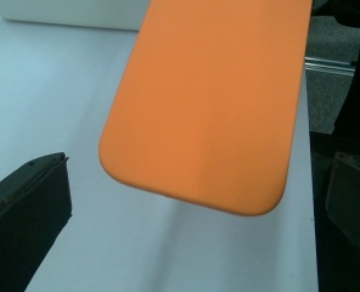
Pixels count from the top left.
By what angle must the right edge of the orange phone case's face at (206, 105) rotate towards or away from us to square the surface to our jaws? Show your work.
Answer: Normal (right, down, forward): [0.02, -0.29, -0.96]
Line between the fingertips: [1.00, 0.00, 0.04]
Result: turn it away from us by 1°
